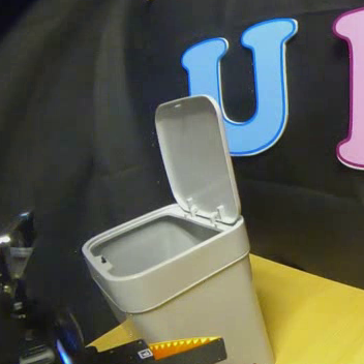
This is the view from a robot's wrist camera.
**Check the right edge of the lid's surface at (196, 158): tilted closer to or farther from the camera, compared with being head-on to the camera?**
Closer

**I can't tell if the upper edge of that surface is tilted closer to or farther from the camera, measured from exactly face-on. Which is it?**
Closer

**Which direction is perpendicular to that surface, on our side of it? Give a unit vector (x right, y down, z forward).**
[-0.83, 0.36, -0.44]

